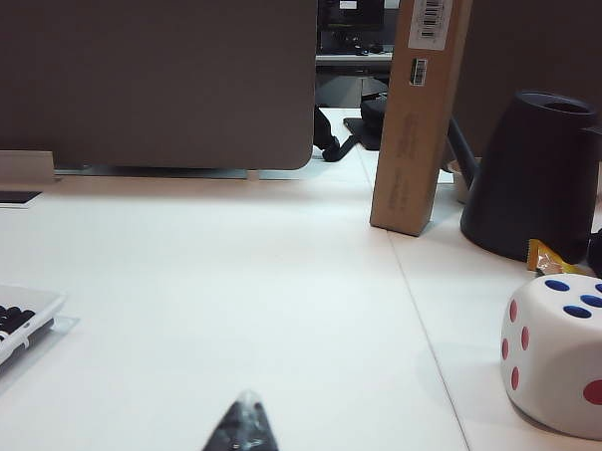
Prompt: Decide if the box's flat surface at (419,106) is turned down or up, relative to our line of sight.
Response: down

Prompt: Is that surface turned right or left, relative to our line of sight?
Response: left

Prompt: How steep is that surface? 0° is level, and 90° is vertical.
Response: 84 degrees

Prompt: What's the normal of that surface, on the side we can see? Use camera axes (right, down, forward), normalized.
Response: (-0.46, 0.43, -0.77)

